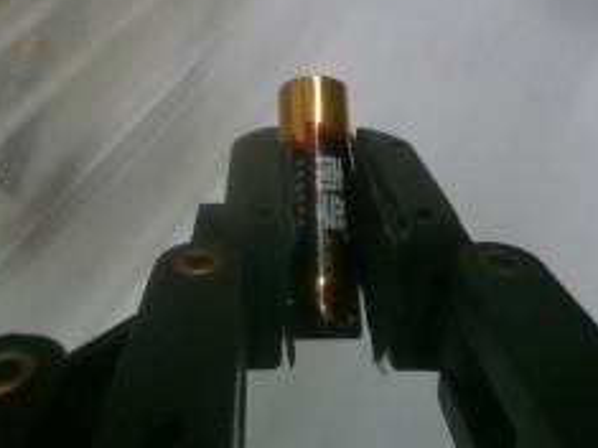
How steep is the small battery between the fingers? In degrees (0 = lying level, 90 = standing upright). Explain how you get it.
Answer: Ends: upper x=312, y=76; lower x=328, y=337
Axis, lower to upper (right, down, forward): (-0.03, -0.93, 0.37)
Up: (0.25, -0.25, -0.94)
Result: 7°
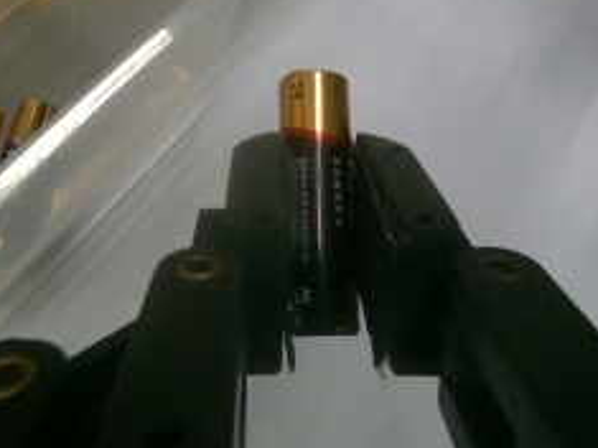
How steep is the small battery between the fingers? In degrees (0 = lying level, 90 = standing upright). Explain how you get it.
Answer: Ends: upper x=312, y=71; lower x=325, y=334
Axis, lower to upper (right, down, forward): (-0.04, -1.00, 0.05)
Up: (0.31, -0.23, -0.92)
Result: 10°
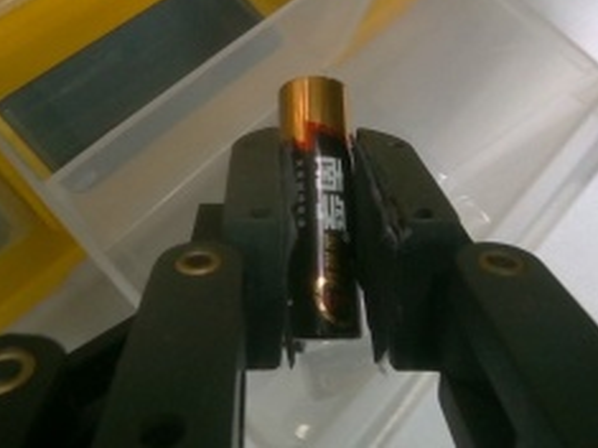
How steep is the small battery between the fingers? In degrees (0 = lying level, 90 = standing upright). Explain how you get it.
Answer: Ends: upper x=312, y=77; lower x=328, y=338
Axis, lower to upper (right, down, forward): (-0.04, -0.98, 0.20)
Up: (0.20, -0.24, -0.95)
Result: 2°
